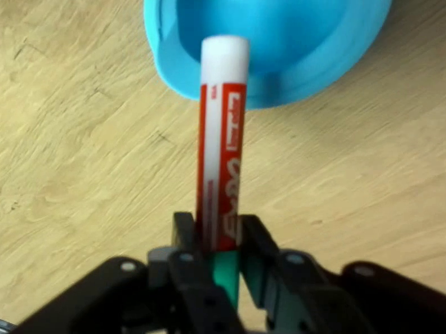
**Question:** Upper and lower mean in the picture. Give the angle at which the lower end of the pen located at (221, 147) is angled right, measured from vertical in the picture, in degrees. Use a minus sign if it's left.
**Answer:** -2

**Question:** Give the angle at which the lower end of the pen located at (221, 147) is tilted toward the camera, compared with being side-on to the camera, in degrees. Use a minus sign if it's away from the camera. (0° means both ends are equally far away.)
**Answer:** 0

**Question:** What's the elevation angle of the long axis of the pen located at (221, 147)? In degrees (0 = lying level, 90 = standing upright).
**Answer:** 42 deg

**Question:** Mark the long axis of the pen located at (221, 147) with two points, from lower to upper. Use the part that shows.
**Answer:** (217, 252) and (225, 35)

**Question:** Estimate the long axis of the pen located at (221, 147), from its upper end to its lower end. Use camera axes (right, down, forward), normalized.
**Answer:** [-0.03, 1.00, 0.05]

